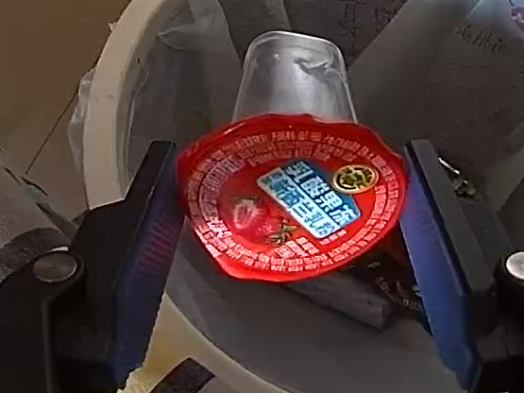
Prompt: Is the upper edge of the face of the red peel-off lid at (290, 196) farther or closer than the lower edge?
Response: Closer

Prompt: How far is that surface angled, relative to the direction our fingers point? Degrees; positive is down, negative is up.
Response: 7

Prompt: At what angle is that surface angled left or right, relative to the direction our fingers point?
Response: Right by 1°

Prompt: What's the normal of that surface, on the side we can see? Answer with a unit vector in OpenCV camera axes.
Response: x=-0.02, y=0.66, z=-0.75

